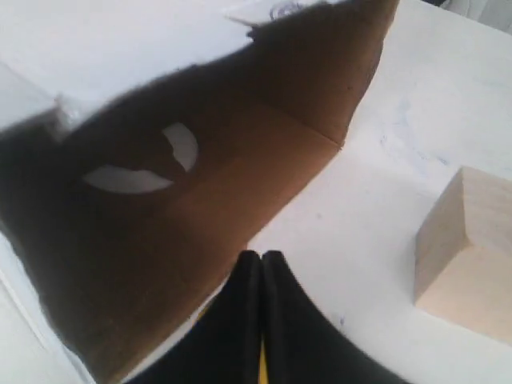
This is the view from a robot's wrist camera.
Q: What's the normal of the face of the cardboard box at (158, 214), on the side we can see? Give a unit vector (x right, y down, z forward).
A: x=0.13, y=-0.70, z=-0.70
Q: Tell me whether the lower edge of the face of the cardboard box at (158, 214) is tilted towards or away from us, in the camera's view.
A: Towards.
